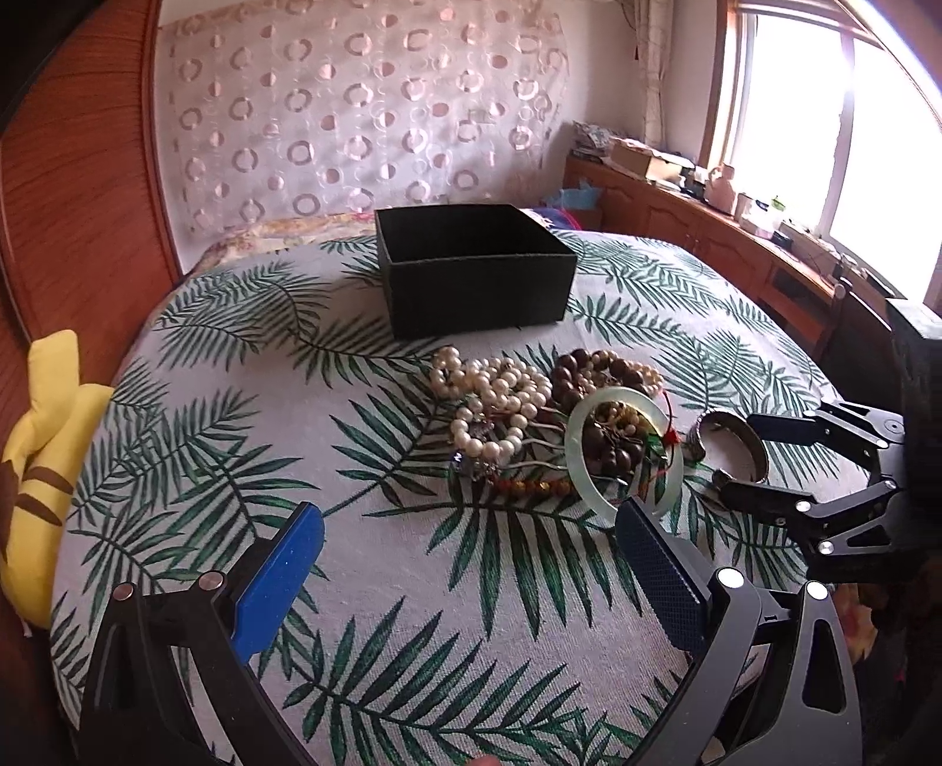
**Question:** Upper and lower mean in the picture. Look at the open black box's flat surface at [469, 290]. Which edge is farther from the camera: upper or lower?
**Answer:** lower

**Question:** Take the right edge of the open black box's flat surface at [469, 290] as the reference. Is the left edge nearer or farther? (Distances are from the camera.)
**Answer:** nearer

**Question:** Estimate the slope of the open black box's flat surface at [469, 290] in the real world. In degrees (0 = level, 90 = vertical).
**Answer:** 89°

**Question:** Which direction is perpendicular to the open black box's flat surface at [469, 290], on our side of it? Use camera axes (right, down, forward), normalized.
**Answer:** [0.29, 0.68, -0.68]

